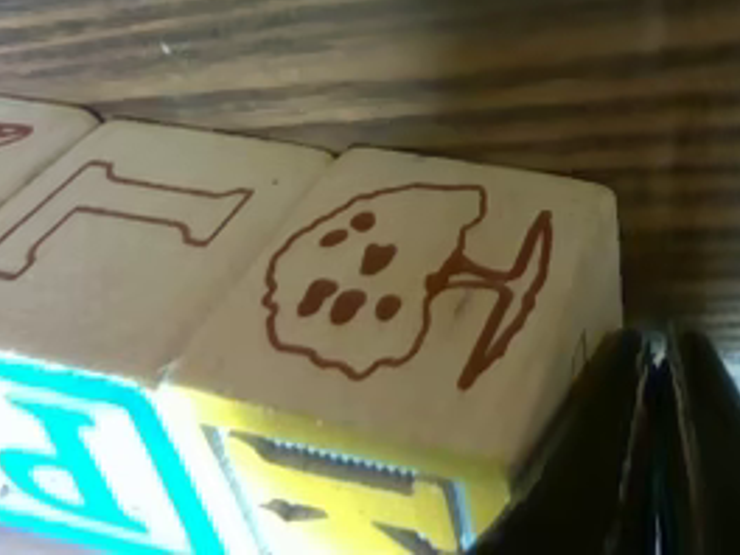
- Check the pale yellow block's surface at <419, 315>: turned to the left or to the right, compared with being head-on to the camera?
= to the left
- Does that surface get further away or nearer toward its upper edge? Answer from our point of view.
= further away
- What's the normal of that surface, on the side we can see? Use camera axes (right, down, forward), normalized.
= x=-0.22, y=-0.64, z=-0.74
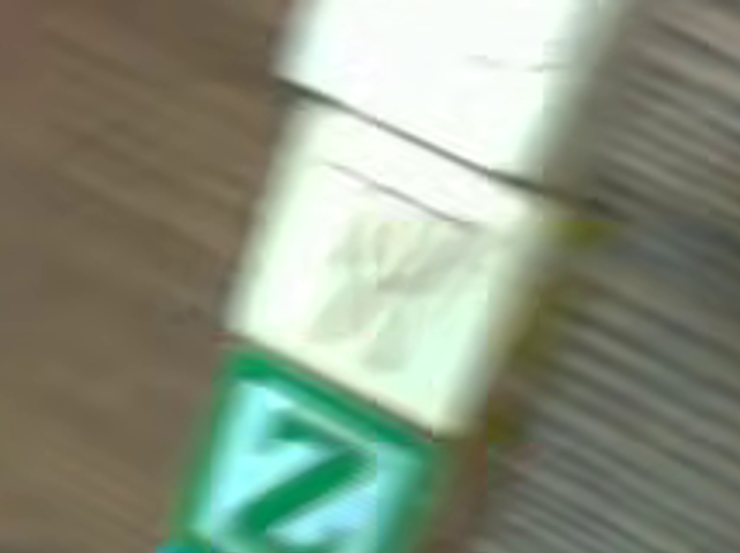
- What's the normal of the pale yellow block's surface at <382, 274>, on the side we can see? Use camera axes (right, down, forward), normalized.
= x=-0.37, y=0.01, z=-0.93
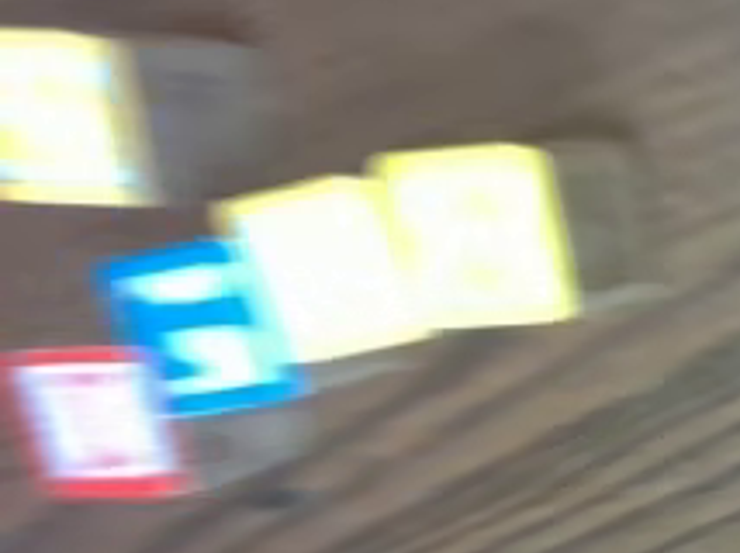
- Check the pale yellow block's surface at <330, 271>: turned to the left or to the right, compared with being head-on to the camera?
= to the left
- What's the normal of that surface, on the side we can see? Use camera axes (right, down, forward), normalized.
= x=-0.63, y=0.21, z=-0.74
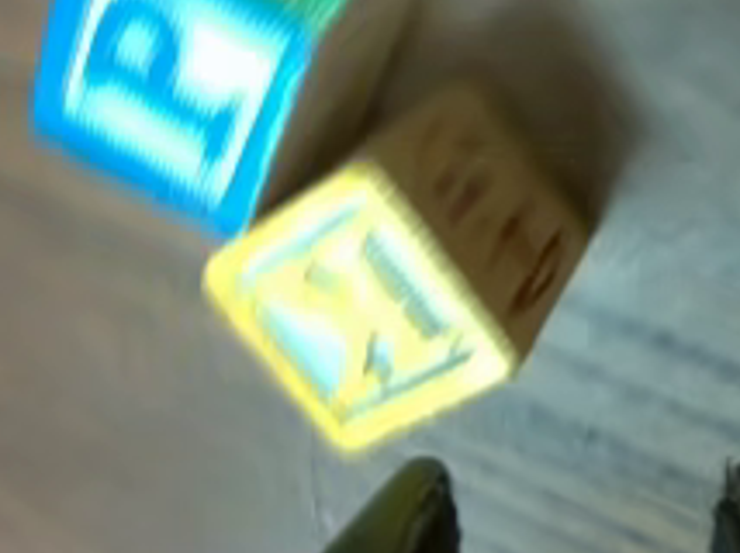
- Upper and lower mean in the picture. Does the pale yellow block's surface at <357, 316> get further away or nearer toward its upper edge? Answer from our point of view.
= nearer
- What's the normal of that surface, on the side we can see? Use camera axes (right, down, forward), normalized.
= x=-0.44, y=0.50, z=-0.75
